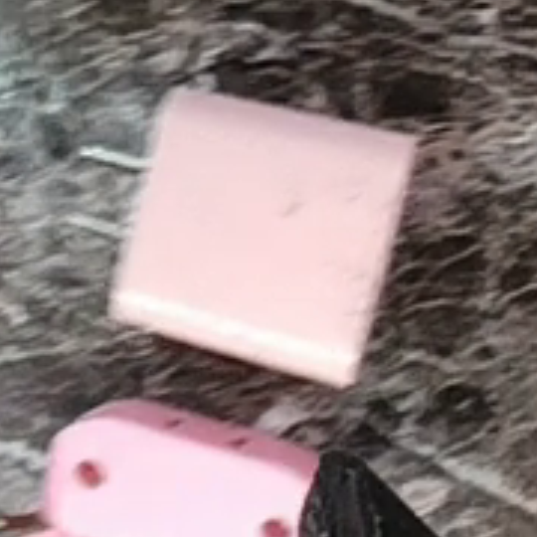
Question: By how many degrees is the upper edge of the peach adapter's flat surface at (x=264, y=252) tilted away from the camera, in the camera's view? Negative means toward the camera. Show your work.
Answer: Normal (right, down, forward): [-0.20, 0.09, -0.97]
Result: -5

